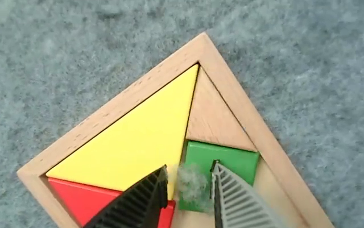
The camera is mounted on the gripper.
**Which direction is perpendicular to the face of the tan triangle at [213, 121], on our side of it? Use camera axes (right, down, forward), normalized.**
(-0.05, 0.06, -1.00)

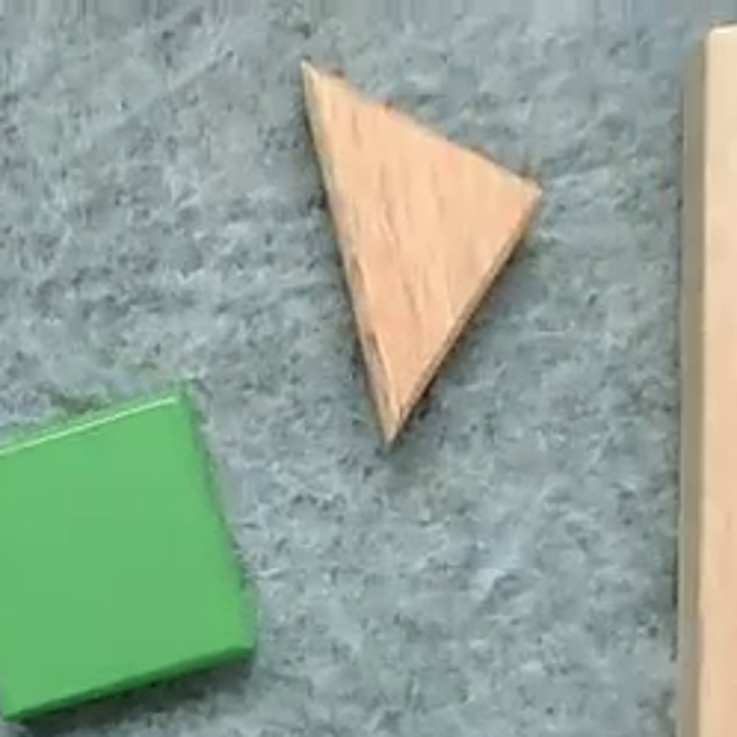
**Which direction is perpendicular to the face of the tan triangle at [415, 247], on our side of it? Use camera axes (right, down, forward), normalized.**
(0.02, -0.20, -0.98)

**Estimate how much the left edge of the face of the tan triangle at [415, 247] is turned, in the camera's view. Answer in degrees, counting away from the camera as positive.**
-3

